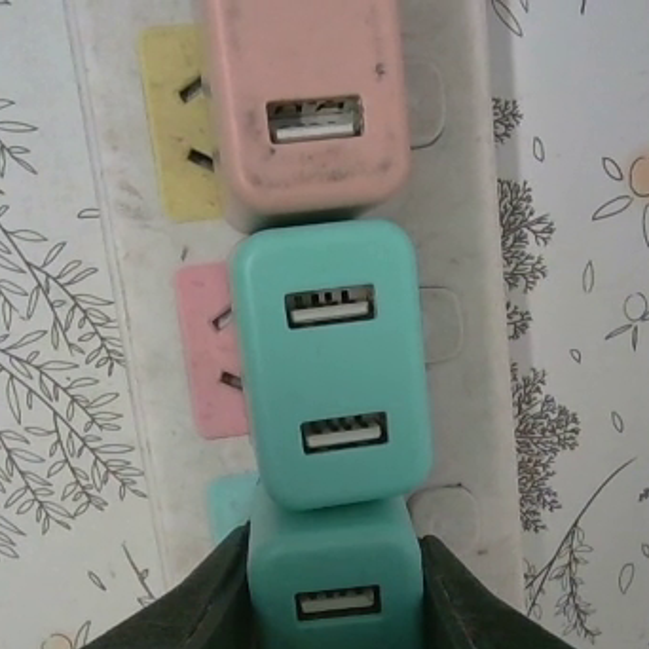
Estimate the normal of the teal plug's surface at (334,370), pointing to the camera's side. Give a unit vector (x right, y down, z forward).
[-0.04, 0.13, -0.99]
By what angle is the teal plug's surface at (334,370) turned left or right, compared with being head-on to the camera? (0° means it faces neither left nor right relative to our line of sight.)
left by 1 deg
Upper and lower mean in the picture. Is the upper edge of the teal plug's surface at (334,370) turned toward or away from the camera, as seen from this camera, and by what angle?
toward the camera by 11 deg
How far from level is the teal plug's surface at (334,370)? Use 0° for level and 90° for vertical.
11 deg
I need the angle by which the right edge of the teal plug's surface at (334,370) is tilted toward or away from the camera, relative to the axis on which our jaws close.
0 deg
